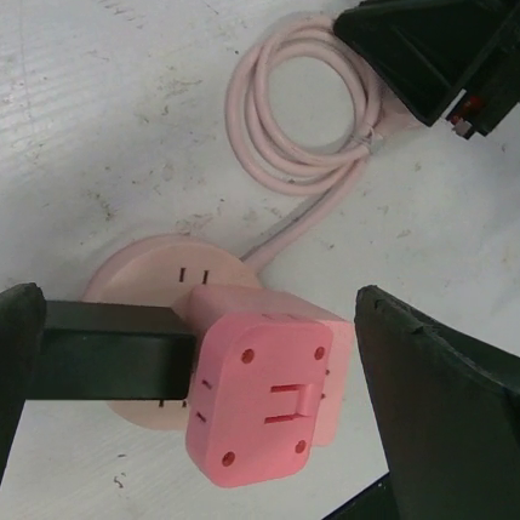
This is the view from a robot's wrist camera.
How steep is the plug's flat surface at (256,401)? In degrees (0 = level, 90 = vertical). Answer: 2°
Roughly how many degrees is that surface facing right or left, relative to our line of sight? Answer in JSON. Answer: {"direction": "right", "degrees": 30}
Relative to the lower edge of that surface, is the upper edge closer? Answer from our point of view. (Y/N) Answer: Y
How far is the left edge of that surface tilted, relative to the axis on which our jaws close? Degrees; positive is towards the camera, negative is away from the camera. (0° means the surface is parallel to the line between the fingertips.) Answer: 24
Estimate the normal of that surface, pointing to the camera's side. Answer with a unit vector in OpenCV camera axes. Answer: x=0.47, y=0.17, z=-0.87
